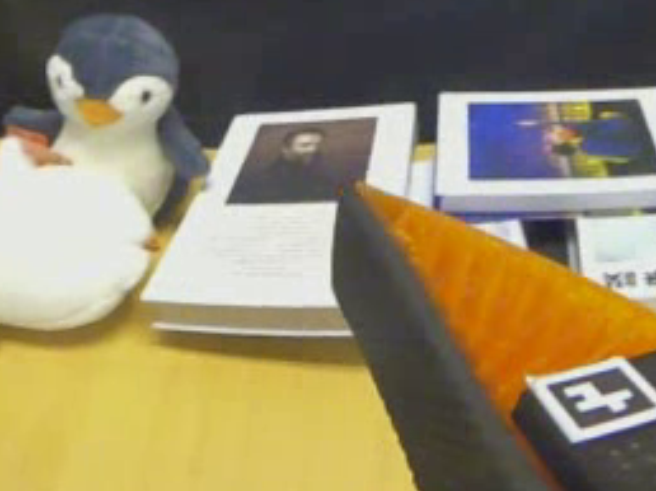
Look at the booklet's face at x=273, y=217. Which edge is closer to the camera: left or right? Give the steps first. Normal (right, down, forward): x=-0.13, y=-0.72, z=-0.69
Result: right
